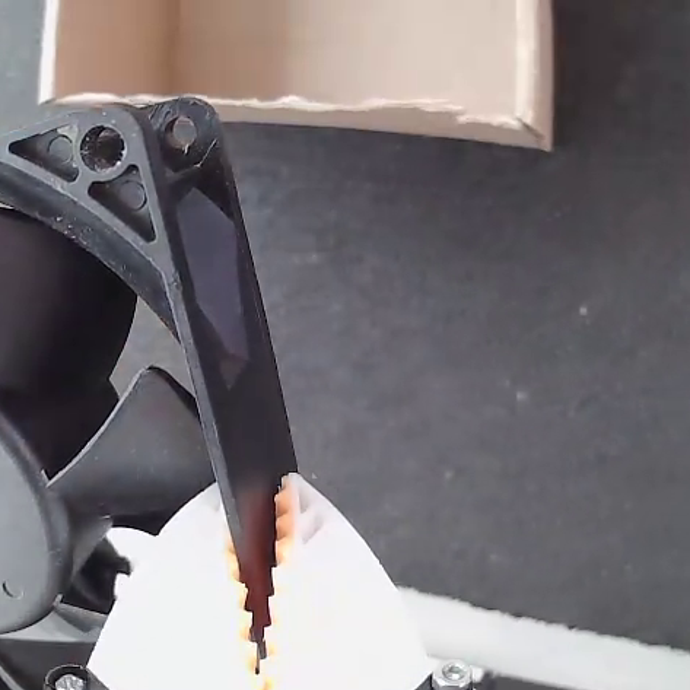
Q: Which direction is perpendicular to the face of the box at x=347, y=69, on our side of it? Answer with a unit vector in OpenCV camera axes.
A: [-0.31, 0.15, -0.94]
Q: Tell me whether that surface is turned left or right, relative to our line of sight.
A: left
